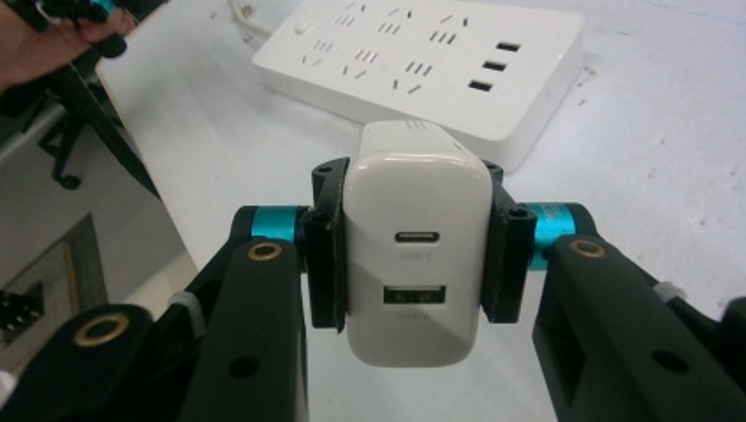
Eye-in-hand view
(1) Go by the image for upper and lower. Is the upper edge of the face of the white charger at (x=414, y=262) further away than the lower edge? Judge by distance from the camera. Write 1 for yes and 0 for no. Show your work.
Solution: Normal (right, down, forward): (-0.03, 0.30, -0.95)
Result: 0
